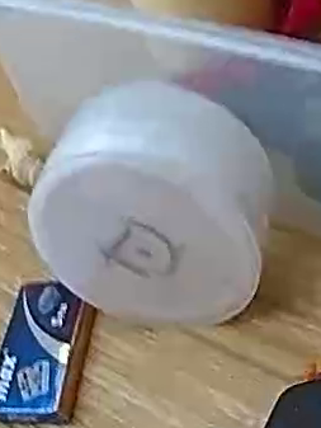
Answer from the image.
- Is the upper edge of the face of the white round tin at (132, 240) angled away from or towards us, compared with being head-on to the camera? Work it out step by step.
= Normal (right, down, forward): [-0.28, 0.66, -0.69]
Result: Towards
